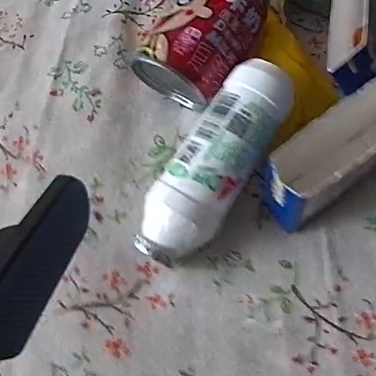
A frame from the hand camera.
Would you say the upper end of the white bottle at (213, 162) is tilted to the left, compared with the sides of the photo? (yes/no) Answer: No.
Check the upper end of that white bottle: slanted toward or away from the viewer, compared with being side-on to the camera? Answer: Away.
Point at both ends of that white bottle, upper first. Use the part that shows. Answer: (274, 64) and (153, 259)
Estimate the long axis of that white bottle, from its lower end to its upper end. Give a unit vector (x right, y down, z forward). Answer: x=0.53, y=-0.84, z=0.11
